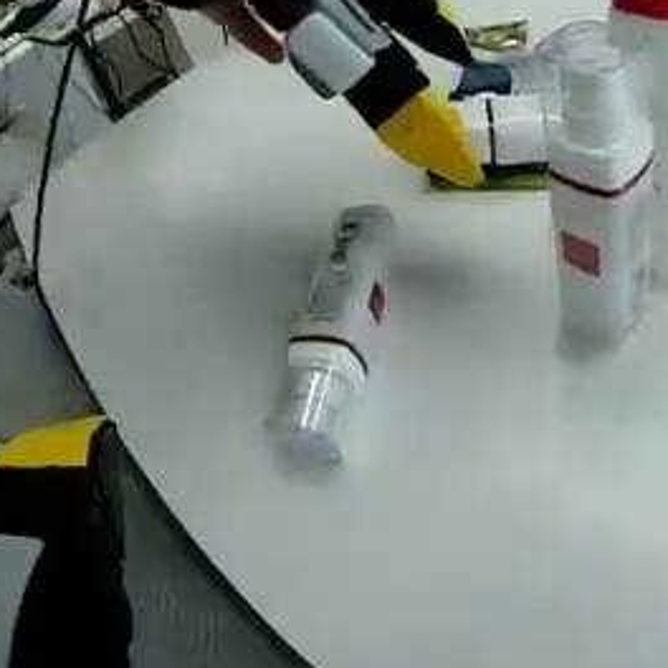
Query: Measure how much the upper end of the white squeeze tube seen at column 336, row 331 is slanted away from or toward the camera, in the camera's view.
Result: Away from the camera by 31 degrees.
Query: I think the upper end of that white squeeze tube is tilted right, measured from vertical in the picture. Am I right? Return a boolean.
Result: True
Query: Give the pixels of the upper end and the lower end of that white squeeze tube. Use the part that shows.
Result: column 374, row 204 and column 299, row 457
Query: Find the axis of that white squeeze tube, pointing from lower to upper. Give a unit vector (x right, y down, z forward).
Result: (0.26, -0.84, 0.48)
